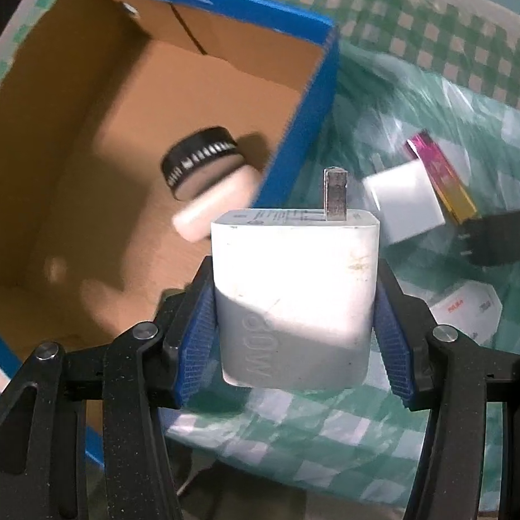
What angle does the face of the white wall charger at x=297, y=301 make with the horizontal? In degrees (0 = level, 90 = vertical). 12°
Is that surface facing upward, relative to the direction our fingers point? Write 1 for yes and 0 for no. 1
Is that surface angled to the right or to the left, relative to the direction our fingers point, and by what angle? To the left by 3°
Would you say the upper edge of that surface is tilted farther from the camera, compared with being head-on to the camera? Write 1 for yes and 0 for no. 0
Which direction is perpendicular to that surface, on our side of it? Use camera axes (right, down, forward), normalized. (-0.14, 0.27, -0.95)
